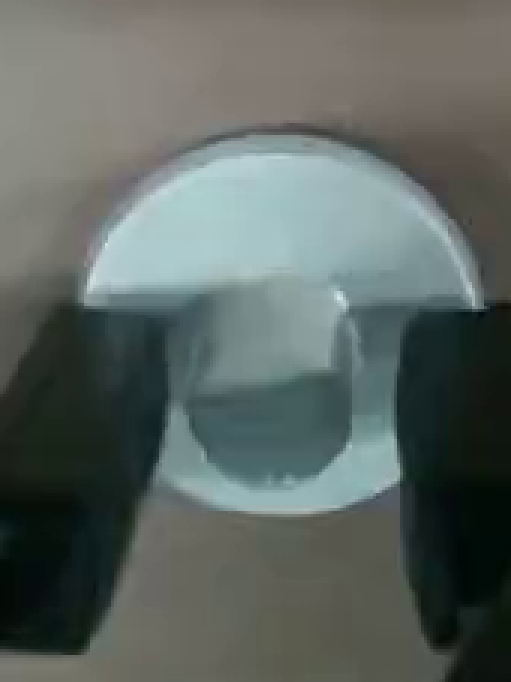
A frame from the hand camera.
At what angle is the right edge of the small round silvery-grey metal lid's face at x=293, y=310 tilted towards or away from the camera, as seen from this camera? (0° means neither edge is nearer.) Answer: 3° towards the camera
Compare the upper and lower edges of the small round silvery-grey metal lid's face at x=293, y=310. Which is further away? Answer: the lower edge
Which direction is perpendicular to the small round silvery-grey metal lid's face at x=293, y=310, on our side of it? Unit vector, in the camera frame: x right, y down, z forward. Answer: (-0.08, 0.38, -0.92)
